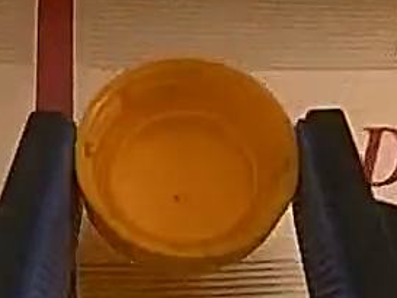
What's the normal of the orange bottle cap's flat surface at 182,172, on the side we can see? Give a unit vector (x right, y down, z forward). [0.07, -0.09, -0.99]
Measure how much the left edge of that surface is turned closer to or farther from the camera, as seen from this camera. 3° closer to the camera
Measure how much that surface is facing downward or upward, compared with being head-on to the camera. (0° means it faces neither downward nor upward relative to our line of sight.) 4° upward
